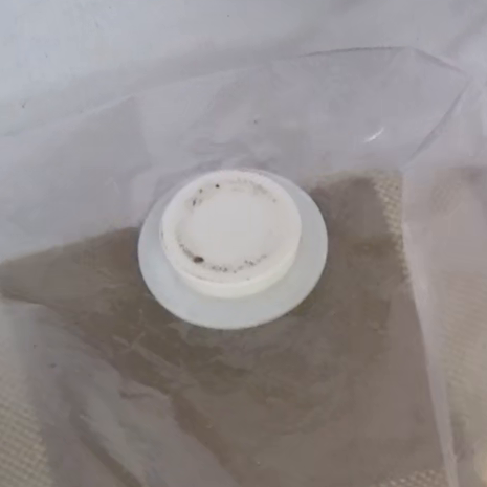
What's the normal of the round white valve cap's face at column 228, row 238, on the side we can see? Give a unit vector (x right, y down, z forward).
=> (-0.04, -0.60, -0.80)
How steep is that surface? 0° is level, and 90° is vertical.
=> 6 degrees.
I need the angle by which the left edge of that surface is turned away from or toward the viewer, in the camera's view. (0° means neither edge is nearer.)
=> Away from the viewer by 4 degrees.
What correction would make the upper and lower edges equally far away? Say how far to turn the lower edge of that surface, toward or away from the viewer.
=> Turn it away from the viewer by 38 degrees.
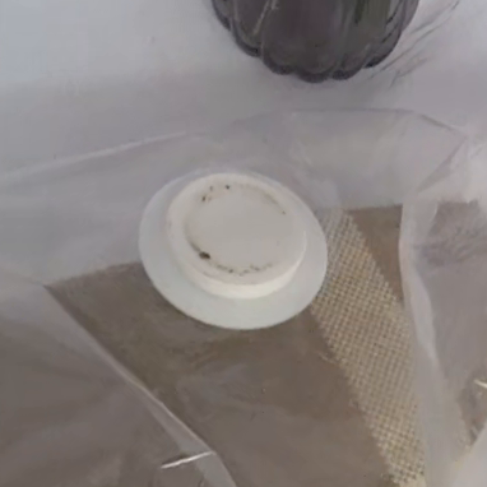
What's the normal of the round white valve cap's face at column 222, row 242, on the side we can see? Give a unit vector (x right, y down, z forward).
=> (0.00, -0.64, -0.77)
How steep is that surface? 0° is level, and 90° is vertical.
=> 10 degrees.
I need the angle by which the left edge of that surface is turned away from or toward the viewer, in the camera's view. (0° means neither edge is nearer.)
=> Away from the viewer by 2 degrees.
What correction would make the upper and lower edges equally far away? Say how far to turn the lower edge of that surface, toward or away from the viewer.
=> Turn it away from the viewer by 40 degrees.
